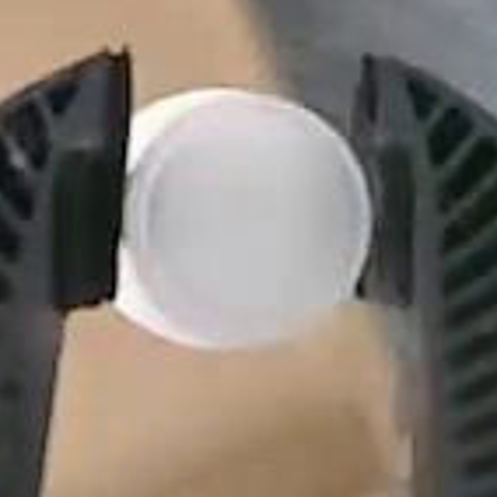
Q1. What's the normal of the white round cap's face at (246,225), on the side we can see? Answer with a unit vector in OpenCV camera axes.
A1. [0.12, 0.24, -0.96]

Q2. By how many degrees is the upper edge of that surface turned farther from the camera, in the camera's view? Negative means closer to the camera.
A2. -13

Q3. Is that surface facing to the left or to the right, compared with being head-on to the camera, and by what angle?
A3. right by 7 degrees

